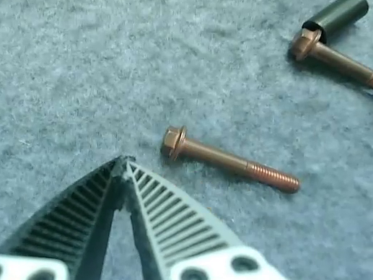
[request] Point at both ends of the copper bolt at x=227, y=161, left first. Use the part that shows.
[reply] x=164, y=137 and x=298, y=188
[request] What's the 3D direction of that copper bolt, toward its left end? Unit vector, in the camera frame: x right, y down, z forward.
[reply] (-0.93, -0.35, -0.12)
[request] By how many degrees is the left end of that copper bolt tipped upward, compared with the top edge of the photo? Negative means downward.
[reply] 21
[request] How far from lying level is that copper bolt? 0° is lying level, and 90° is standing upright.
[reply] 5 degrees.
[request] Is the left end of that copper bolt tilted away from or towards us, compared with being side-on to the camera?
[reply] Towards.
